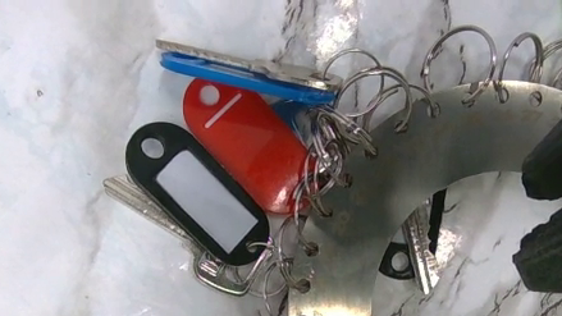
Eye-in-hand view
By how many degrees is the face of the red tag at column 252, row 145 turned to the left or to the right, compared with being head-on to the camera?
left by 5°
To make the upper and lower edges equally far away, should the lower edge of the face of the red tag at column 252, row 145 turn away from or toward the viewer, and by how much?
turn it away from the viewer by 7°
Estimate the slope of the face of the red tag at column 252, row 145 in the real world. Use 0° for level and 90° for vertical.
7°
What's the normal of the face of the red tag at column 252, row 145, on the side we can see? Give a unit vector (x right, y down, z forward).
[-0.03, -0.11, -0.99]
